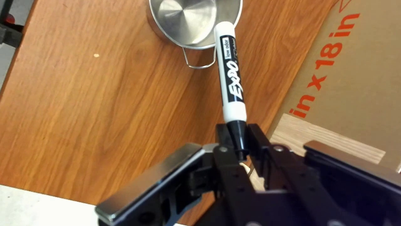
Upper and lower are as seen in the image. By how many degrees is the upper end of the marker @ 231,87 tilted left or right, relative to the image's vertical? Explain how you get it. Ends: upper 222,21; lower 240,149
Result: left by 8°
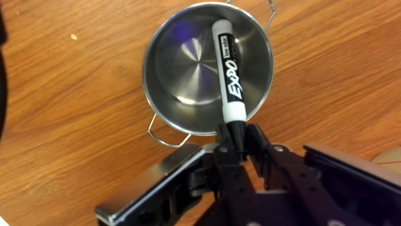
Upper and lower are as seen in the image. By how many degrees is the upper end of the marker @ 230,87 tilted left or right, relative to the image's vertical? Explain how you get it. Ends: upper 222,19; lower 239,152
Result: left by 7°
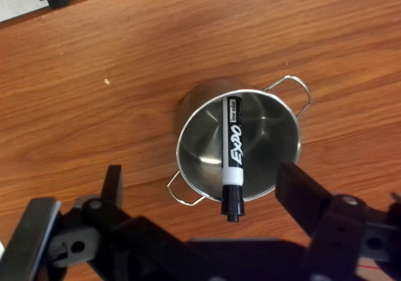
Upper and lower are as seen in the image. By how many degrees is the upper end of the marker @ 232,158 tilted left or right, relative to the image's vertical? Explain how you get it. Ends: upper 231,96; lower 232,221
Result: 0°
